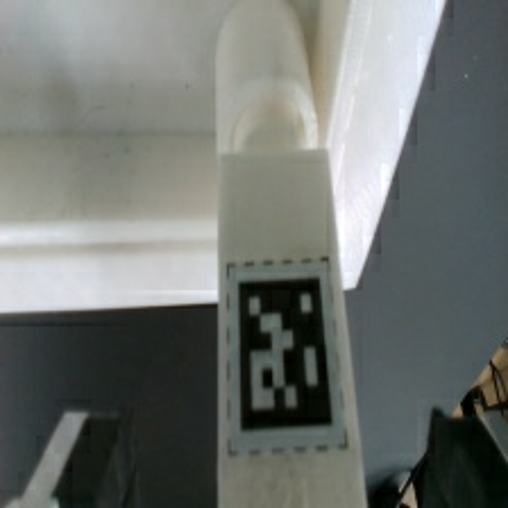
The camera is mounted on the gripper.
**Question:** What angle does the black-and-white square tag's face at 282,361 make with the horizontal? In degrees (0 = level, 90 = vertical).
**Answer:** 81 degrees

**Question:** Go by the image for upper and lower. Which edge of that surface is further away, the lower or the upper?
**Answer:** the upper edge

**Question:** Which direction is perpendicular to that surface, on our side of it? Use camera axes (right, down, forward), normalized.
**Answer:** x=0.01, y=-0.46, z=-0.89

